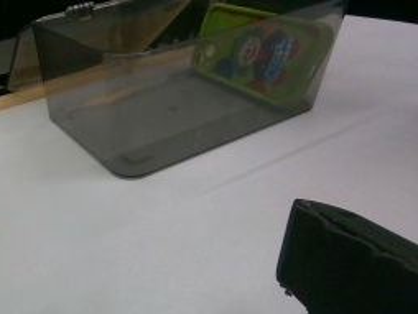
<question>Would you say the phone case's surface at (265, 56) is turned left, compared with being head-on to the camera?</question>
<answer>No.</answer>
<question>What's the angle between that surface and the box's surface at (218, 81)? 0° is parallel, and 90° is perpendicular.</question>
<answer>1°.</answer>
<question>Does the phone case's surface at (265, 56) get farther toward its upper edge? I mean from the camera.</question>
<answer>No.</answer>
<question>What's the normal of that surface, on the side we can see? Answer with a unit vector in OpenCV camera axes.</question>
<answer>[0.68, 0.43, -0.59]</answer>
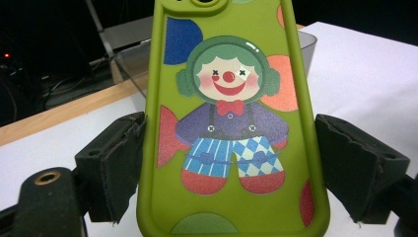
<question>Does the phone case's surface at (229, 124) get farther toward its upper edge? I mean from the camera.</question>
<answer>Yes.</answer>
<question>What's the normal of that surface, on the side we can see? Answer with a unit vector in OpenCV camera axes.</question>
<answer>[-0.01, -0.28, -0.96]</answer>
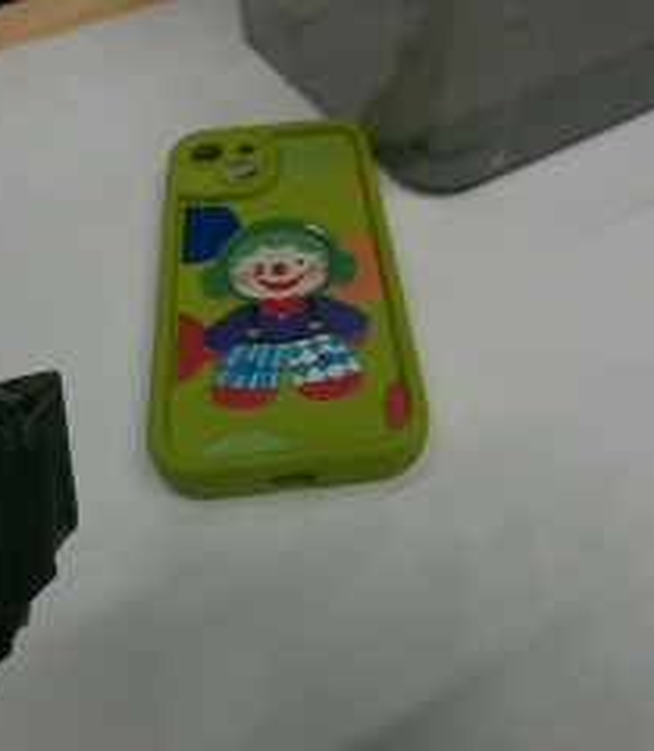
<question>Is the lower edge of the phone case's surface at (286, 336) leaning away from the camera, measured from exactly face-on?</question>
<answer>No.</answer>
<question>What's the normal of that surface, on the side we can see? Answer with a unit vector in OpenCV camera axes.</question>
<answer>[-0.06, -0.59, -0.80]</answer>
